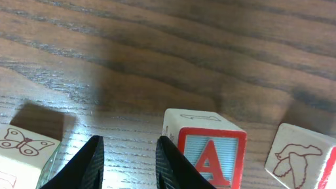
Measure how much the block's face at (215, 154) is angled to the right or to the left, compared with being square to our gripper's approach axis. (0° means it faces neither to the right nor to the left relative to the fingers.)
Right by 2°.
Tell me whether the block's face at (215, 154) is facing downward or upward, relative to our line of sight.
Down.
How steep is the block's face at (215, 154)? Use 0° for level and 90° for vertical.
2°.
